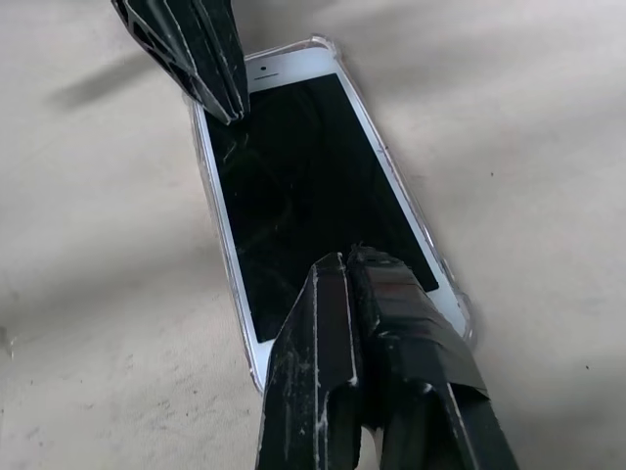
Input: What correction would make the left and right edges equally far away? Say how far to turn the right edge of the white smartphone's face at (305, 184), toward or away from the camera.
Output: turn it 2 degrees away from the camera
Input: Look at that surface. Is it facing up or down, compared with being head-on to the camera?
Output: up
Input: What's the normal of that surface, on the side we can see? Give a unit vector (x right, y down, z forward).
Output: (-0.02, -0.38, -0.92)
